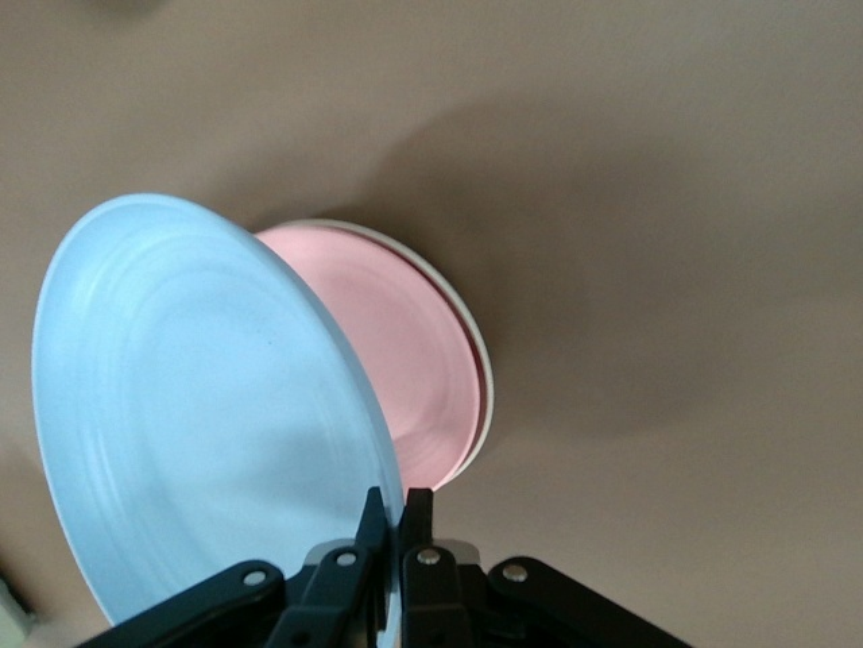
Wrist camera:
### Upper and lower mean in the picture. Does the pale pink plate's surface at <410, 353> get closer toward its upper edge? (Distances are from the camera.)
Yes

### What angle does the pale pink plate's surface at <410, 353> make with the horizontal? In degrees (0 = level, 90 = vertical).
3 degrees

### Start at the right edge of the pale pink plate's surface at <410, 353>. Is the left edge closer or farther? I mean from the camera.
Farther

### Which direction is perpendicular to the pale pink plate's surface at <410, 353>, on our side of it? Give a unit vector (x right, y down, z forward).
x=-0.35, y=0.36, z=-0.86

